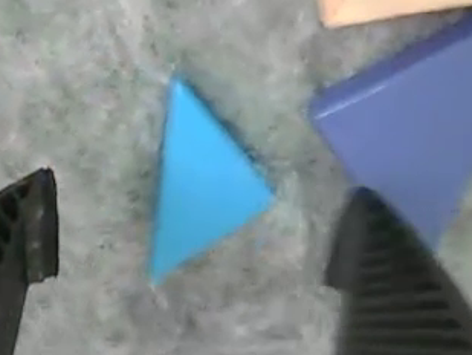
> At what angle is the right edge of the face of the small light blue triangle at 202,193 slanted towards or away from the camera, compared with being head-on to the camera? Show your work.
Normal (right, down, forward): x=0.10, y=0.56, z=-0.82
Result: Away by 4°
